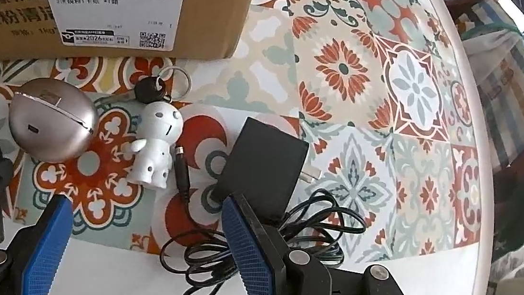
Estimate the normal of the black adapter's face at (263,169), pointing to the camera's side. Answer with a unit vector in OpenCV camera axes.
[0.23, -0.30, -0.93]
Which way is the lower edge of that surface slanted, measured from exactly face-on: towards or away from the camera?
Towards
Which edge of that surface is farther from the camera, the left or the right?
Right
